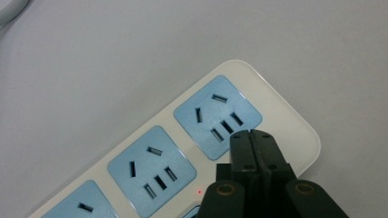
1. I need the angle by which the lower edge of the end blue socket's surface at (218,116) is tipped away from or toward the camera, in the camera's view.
Toward by 19 deg.
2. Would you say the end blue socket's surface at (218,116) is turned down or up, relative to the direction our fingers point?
Up.
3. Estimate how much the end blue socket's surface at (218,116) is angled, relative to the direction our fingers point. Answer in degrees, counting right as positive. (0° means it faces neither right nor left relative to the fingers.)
-2
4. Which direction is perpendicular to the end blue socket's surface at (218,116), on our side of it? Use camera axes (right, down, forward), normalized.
(-0.17, -0.35, -0.92)
